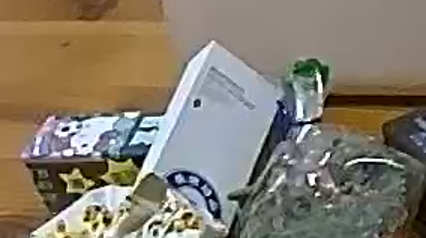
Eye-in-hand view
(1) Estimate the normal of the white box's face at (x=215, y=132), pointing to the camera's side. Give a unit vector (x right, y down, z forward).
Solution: x=0.54, y=-0.44, z=-0.72
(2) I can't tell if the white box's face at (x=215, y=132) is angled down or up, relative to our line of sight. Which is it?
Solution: up
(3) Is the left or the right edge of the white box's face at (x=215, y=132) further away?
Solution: right
